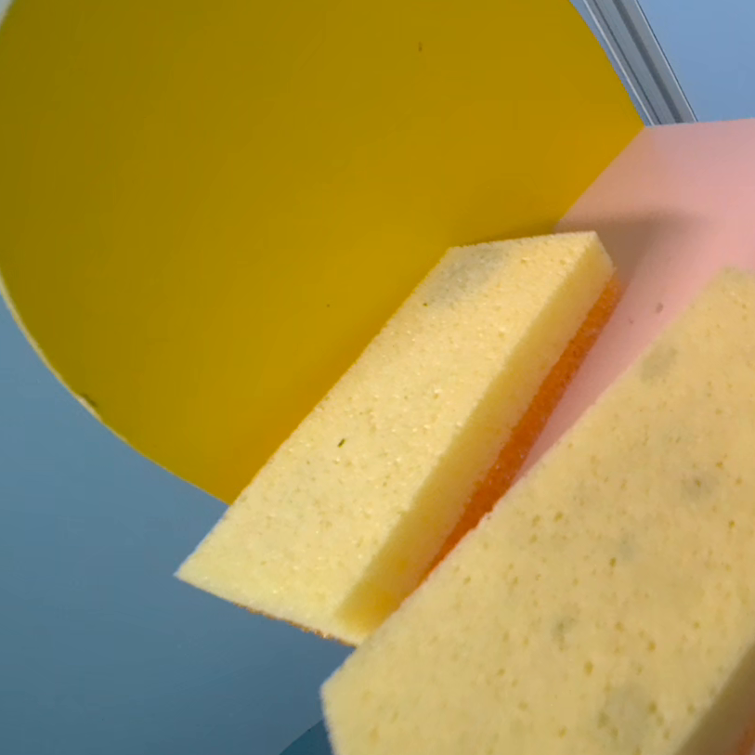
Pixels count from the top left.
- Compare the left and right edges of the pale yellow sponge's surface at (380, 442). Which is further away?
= Left
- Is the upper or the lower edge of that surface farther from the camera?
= Upper
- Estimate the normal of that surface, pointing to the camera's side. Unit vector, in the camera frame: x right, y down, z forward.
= x=-0.69, y=-0.59, z=-0.42
